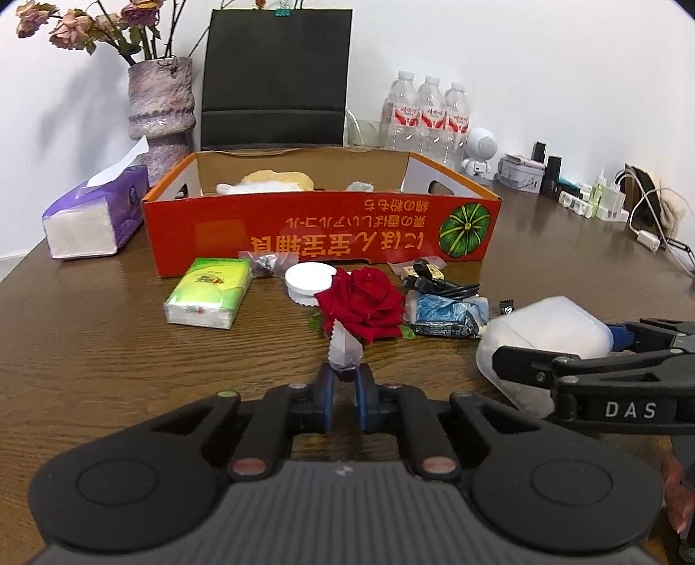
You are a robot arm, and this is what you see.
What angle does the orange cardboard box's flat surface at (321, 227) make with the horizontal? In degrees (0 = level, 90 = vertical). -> 87 degrees.
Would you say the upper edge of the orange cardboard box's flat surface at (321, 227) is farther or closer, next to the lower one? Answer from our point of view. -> Closer.
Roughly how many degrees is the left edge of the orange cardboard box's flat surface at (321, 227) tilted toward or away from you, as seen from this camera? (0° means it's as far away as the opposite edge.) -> 11 degrees toward.
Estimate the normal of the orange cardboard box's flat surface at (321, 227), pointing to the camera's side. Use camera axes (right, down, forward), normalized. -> x=0.24, y=0.57, z=-0.78
